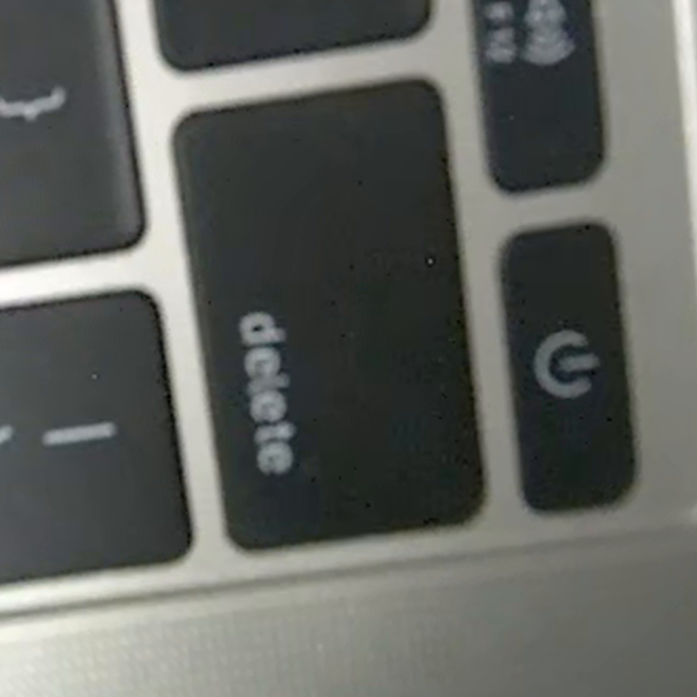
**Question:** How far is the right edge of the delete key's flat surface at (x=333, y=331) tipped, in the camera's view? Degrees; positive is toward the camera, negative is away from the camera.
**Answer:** -7

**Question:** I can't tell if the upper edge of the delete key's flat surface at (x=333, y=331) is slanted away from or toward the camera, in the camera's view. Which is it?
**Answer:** toward

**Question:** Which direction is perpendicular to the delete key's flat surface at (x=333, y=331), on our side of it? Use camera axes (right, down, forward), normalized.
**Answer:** [0.12, 0.26, -0.96]

